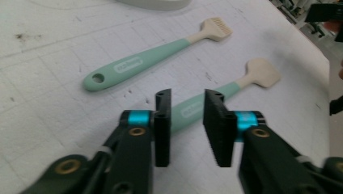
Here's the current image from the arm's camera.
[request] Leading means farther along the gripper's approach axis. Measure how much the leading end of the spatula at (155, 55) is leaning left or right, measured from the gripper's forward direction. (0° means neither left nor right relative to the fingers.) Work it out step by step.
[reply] Ends: right (228, 21); left (85, 88)
Axis, left to right (right, down, forward): [0.60, -0.47, 0.65]
Fingers: [0.00, -0.32, 0.95]
Result: right by 38°
